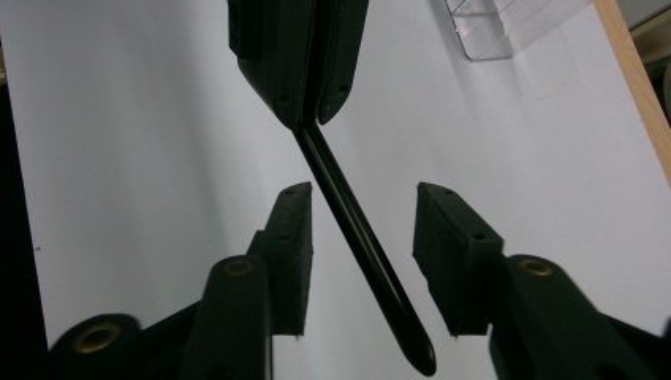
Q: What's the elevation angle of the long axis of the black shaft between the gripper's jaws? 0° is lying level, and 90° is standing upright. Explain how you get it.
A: Ends: lower (430,374); upper (303,127)
Axis, upper to lower (right, down, forward): (0.44, 0.86, -0.25)
Up: (0.35, -0.22, -0.91)
Result: 11 degrees
